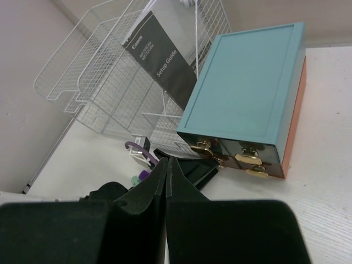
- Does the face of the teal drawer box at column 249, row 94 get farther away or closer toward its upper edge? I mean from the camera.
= farther away
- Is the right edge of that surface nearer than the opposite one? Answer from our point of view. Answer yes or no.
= yes
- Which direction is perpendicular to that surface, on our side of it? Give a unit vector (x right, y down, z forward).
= [-0.48, -0.48, -0.73]
